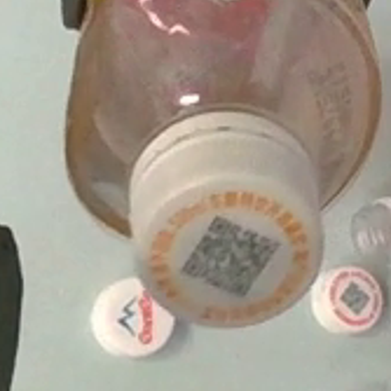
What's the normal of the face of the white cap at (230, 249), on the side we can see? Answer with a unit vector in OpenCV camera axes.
(0.04, 0.55, -0.84)

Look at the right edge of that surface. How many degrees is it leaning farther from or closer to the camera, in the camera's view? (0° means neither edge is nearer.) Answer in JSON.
{"direction": "farther", "degrees": 5}

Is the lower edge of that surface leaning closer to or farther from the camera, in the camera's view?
Farther.

